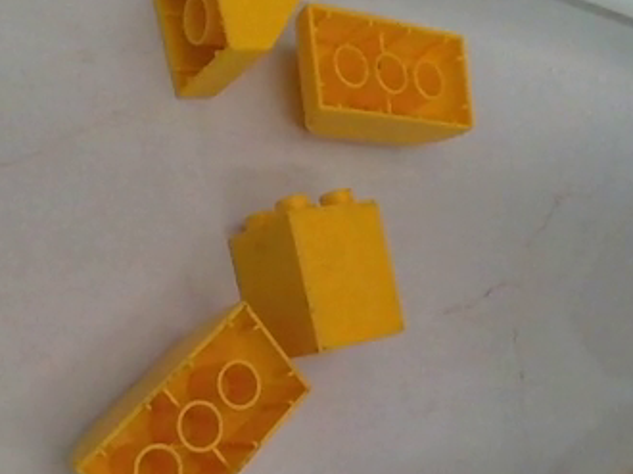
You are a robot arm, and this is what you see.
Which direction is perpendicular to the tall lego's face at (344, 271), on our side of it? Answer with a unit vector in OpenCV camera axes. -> (0.59, -0.26, -0.77)
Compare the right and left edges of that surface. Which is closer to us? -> Left
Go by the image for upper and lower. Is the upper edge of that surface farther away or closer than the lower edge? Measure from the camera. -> Farther away
